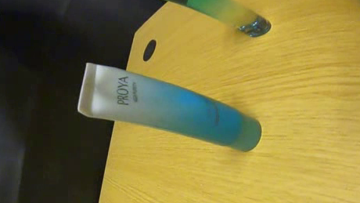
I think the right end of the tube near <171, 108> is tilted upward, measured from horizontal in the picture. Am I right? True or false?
False.

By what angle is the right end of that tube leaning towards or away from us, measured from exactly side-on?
30° away from us.

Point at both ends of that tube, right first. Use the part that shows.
<258, 140> and <79, 87>

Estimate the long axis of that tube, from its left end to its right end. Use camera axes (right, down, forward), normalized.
(0.84, 0.30, 0.45)

